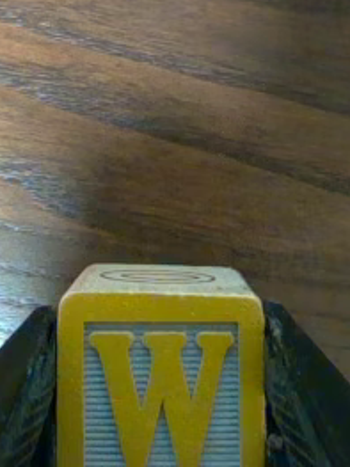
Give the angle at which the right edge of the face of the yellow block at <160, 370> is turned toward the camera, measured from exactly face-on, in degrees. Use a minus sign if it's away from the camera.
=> -4
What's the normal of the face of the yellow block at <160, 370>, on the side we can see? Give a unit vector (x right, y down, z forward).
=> (0.09, 0.05, -0.99)
